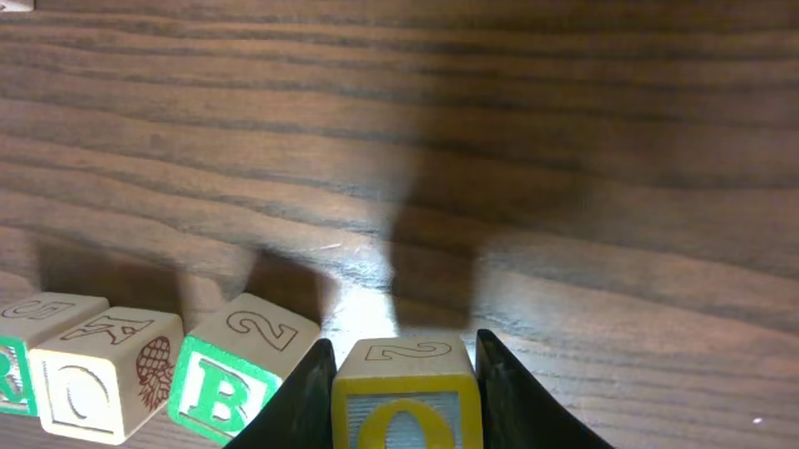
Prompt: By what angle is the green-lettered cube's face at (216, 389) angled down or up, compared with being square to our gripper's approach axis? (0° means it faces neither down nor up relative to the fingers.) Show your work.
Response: Normal (right, down, forward): (-0.18, 0.18, -0.97)
Fingers: (0.00, -0.42, 0.91)
Result: Up by 14°.

